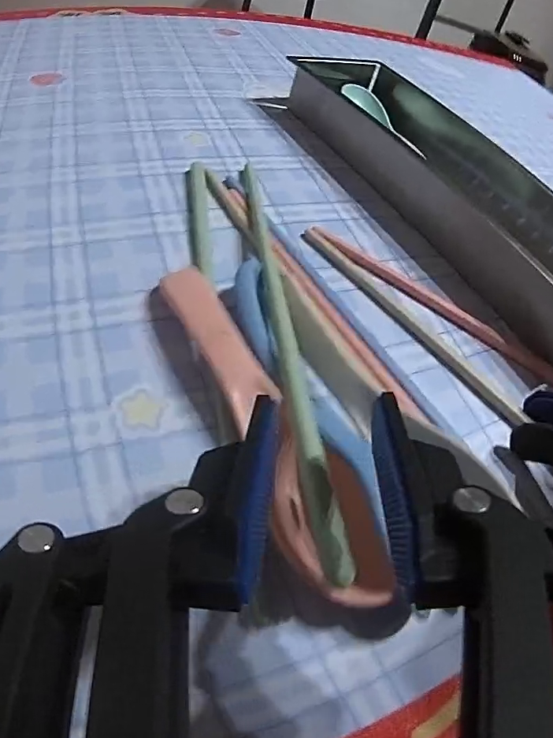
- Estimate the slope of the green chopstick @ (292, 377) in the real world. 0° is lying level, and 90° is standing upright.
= 7°
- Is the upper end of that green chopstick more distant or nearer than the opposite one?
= More distant
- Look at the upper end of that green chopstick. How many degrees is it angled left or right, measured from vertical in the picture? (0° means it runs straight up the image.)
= 13° left
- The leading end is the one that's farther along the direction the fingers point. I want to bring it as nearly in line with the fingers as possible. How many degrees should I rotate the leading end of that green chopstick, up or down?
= Turn it 25° down
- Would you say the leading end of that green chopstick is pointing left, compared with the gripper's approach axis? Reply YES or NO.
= YES
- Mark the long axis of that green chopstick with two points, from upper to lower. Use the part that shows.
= (248, 164) and (344, 586)
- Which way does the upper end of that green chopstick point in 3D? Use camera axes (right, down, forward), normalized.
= x=-0.15, y=-0.75, z=0.65
